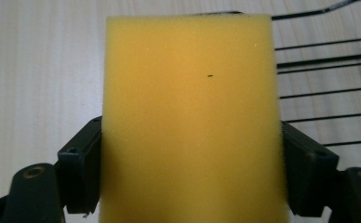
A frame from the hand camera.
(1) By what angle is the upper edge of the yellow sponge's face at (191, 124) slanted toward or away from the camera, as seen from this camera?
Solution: away from the camera by 1 degree
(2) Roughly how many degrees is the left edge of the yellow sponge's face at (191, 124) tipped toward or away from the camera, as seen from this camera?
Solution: toward the camera by 7 degrees
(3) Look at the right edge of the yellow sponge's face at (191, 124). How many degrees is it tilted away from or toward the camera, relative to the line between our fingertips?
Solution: toward the camera by 1 degree
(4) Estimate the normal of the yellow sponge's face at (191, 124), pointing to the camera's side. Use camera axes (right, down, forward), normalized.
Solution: [0.07, -0.08, -0.99]
